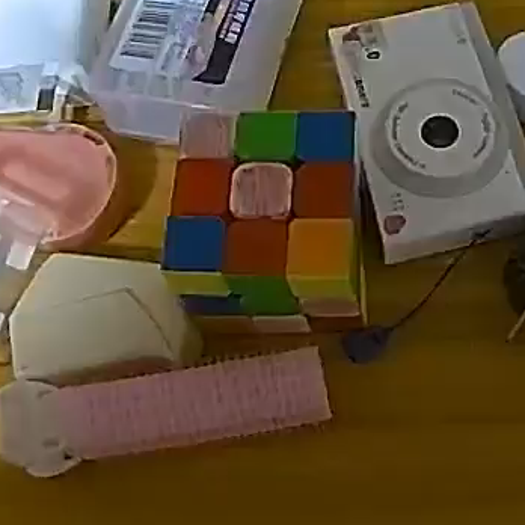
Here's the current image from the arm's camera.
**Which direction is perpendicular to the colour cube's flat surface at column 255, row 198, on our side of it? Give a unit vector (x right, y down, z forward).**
x=-0.14, y=-0.38, z=-0.91

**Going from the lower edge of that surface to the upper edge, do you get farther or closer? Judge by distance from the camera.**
farther

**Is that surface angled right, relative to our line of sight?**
no

